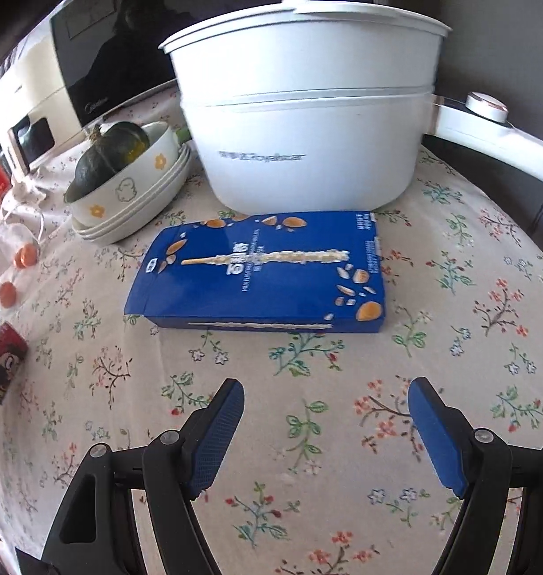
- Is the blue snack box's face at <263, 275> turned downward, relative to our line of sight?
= No.
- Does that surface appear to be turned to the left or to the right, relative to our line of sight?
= Left.
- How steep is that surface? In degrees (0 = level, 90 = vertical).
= 3°.
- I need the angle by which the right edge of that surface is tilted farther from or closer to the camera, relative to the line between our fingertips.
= 1° closer.
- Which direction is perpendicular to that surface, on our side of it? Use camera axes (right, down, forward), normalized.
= [-0.18, -0.53, -0.83]
